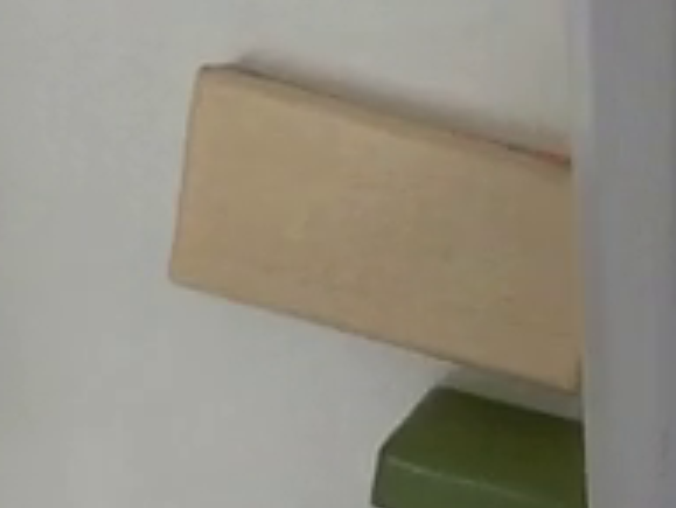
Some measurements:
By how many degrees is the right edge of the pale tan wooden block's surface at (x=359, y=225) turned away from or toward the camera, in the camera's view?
12 degrees toward
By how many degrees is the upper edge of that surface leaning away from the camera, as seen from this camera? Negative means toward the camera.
-5
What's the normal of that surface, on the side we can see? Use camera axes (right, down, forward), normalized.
x=-0.22, y=0.10, z=-0.97
